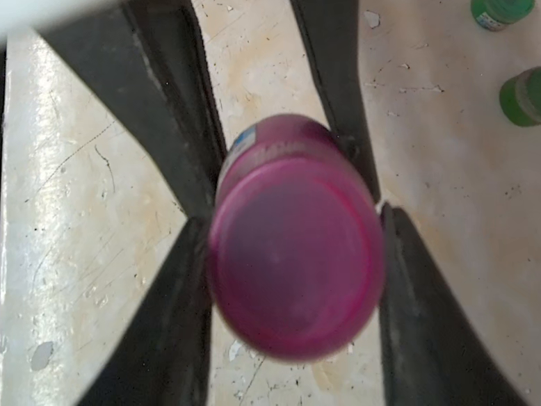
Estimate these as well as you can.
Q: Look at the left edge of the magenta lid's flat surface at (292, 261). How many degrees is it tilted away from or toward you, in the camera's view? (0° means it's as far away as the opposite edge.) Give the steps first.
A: Normal (right, down, forward): x=-0.06, y=0.29, z=-0.95
Result: 1 degree away
